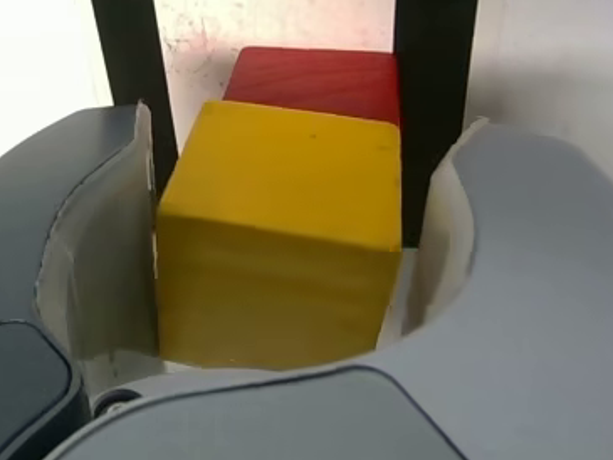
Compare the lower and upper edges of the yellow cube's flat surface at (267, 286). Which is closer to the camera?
the upper edge
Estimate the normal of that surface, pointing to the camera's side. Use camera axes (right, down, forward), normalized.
x=-0.09, y=0.57, z=-0.81
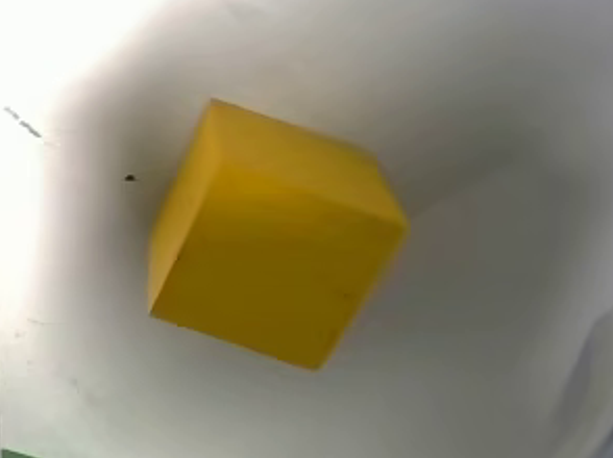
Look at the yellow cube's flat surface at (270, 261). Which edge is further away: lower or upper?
the lower edge
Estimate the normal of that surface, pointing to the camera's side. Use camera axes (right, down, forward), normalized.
x=0.14, y=0.46, z=-0.88
